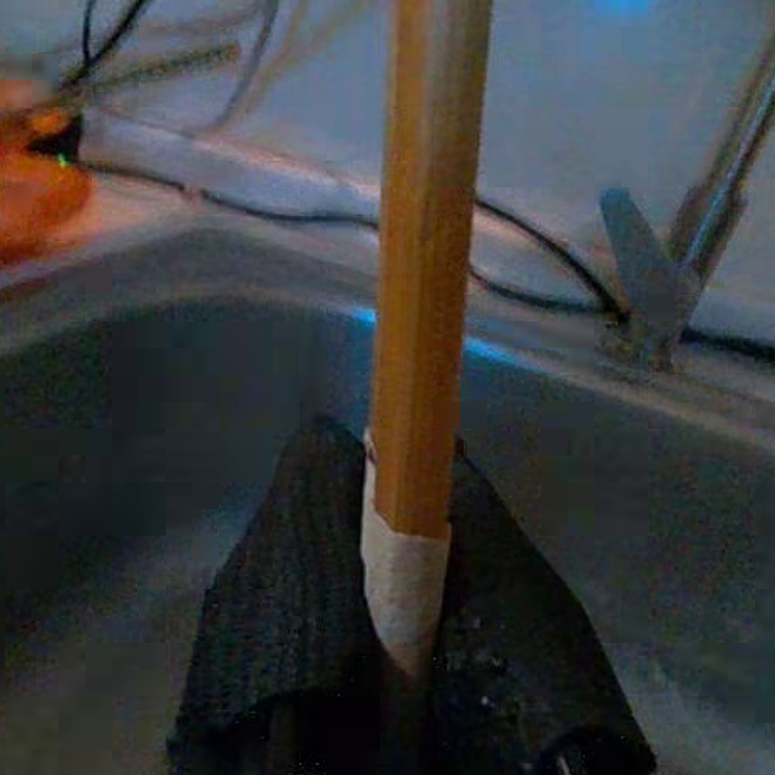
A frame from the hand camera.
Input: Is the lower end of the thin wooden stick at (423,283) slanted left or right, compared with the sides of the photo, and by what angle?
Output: left by 4 degrees
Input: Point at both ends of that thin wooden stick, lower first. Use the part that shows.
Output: (403,534) and (444,0)
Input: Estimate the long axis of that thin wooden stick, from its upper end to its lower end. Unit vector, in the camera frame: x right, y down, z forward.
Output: [-0.07, 0.99, 0.07]
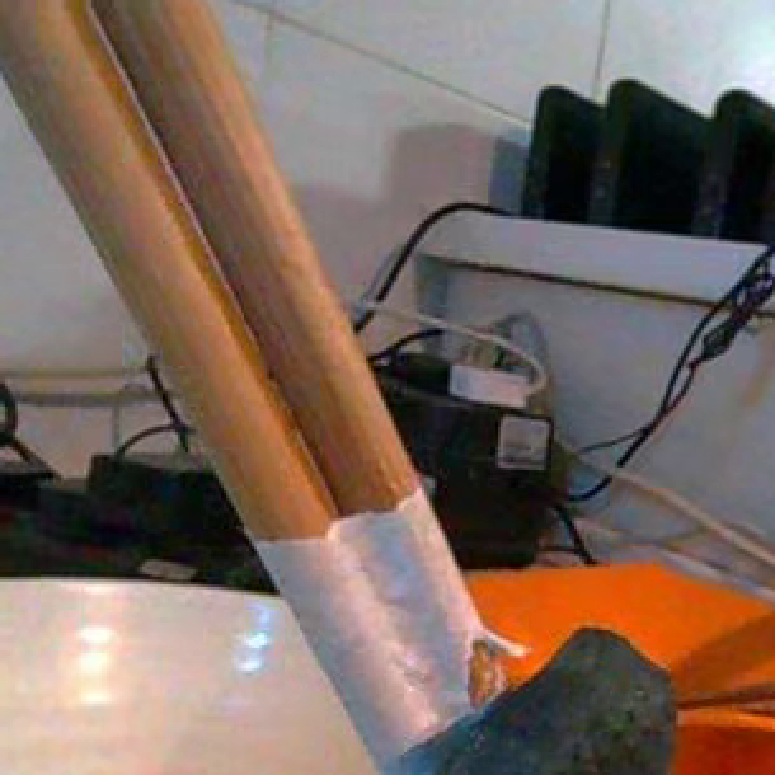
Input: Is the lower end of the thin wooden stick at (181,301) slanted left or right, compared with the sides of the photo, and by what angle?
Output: right by 28 degrees
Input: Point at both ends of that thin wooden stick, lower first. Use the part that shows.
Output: (306,538) and (16,1)
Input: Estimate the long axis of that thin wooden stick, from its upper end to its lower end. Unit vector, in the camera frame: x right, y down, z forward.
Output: [0.38, 0.92, 0.09]
